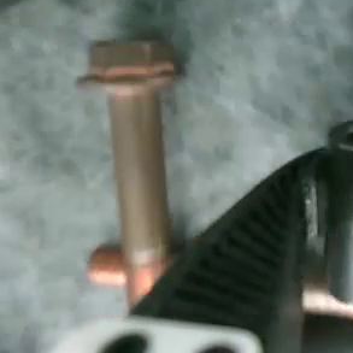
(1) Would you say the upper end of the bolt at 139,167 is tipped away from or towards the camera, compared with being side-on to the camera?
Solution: Towards.
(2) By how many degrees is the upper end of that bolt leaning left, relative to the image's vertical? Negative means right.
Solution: 5
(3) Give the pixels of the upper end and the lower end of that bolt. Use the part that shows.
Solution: 127,41 and 152,300
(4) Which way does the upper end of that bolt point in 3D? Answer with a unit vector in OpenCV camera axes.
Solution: [-0.09, -0.88, -0.47]
